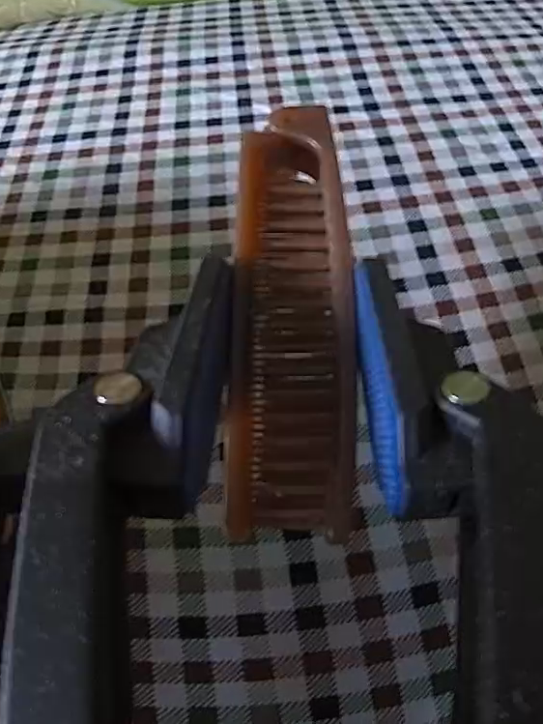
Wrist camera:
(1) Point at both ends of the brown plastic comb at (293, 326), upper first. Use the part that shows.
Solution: (292, 107) and (295, 542)
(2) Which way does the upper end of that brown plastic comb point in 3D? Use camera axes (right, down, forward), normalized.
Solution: [0.01, -0.98, 0.20]
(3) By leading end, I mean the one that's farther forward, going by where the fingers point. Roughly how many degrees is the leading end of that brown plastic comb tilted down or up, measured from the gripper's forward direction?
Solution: 40 degrees up
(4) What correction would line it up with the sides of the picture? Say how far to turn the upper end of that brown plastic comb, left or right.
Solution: 0 degrees
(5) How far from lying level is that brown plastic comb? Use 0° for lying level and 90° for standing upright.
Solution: 17 degrees
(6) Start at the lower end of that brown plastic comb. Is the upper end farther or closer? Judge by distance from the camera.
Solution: farther
